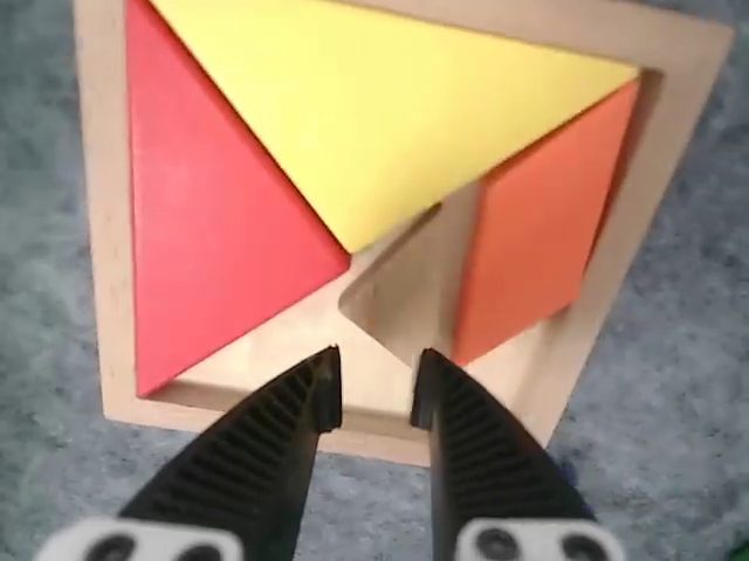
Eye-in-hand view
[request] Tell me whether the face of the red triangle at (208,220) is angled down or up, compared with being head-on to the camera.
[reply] Down.
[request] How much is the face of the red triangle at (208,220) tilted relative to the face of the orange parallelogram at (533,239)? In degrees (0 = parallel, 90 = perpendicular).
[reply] 2 degrees.
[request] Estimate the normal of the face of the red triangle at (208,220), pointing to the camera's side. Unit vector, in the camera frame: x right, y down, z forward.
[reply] x=-0.05, y=0.47, z=-0.88
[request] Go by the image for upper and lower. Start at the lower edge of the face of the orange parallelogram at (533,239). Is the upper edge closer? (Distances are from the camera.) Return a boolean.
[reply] True
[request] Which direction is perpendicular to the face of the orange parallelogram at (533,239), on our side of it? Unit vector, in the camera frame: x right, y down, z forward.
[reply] x=-0.02, y=0.47, z=-0.88
